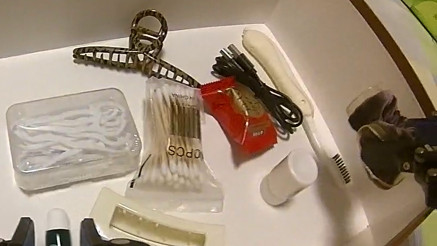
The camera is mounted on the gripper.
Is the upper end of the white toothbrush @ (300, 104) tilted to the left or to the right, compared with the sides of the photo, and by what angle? left by 31 degrees
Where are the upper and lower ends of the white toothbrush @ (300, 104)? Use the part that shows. (248, 27) and (343, 187)
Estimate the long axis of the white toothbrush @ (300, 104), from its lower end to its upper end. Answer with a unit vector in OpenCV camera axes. x=-0.51, y=-0.84, z=0.16
